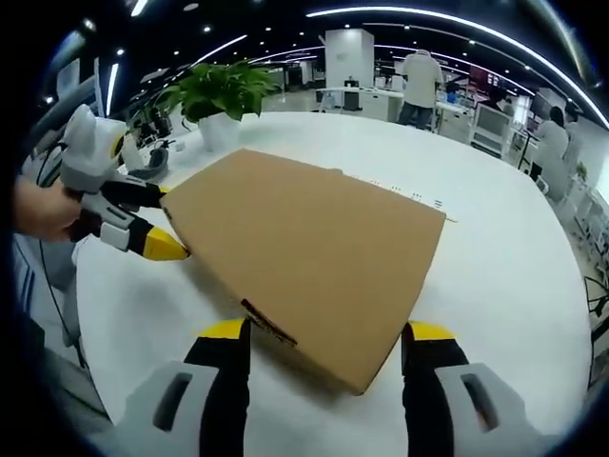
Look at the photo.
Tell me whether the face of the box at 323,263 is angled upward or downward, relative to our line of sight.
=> up
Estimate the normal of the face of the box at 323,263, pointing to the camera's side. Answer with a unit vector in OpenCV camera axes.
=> (-0.12, -0.70, -0.70)
